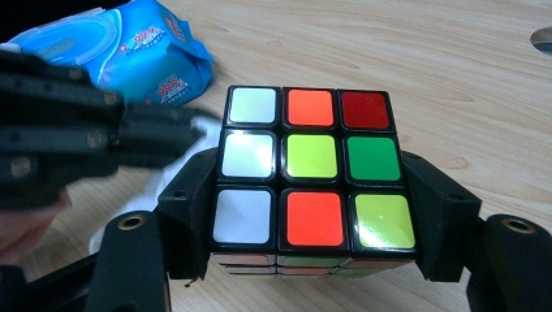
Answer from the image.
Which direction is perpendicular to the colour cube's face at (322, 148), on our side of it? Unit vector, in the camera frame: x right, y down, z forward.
x=0.03, y=-0.46, z=-0.89
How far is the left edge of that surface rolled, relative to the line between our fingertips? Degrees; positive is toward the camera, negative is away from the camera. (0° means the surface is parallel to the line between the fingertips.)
1
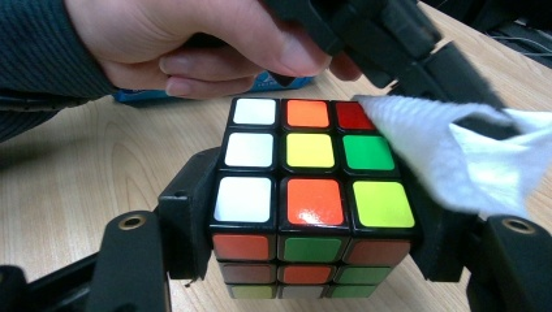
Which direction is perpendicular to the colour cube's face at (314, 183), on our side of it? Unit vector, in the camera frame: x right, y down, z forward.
x=0.01, y=-0.60, z=-0.80
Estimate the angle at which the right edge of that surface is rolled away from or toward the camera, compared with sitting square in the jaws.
0 deg
